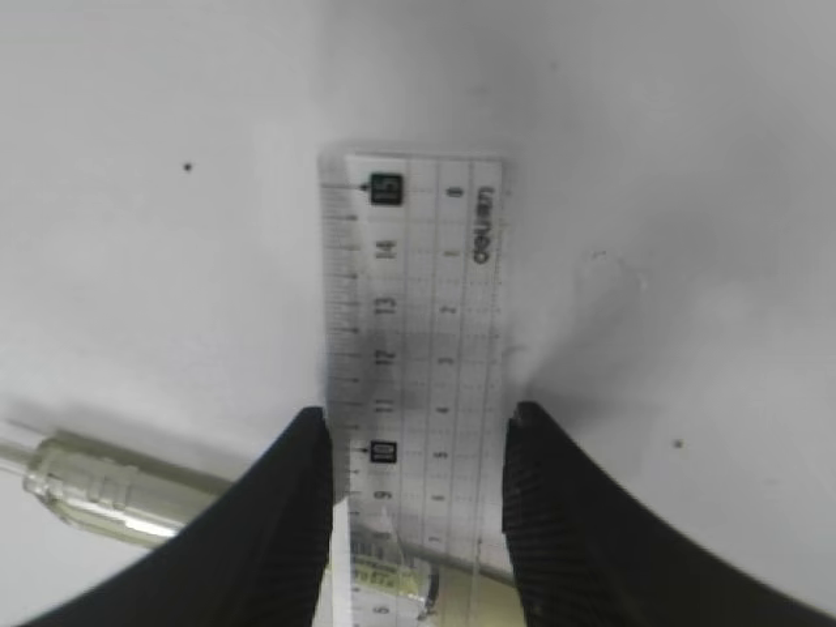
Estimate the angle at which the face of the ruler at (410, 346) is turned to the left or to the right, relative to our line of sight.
left by 4 deg

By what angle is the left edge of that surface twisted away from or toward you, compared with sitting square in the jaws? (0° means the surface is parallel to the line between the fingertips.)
away by 4 deg

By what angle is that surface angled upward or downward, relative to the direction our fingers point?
down by 7 deg

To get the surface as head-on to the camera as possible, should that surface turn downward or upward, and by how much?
turn it up by 37 deg

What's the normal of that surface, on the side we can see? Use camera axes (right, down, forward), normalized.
(-0.05, 0.56, -0.83)

